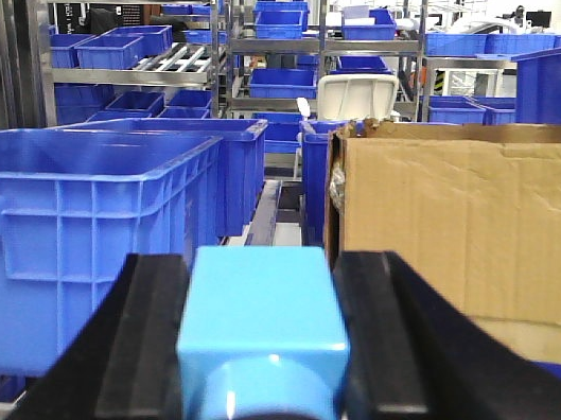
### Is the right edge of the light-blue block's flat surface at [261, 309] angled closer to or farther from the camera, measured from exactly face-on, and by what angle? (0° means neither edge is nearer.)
2 degrees farther

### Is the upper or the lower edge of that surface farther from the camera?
Upper

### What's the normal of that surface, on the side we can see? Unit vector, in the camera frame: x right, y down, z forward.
x=0.03, y=-0.90, z=-0.44

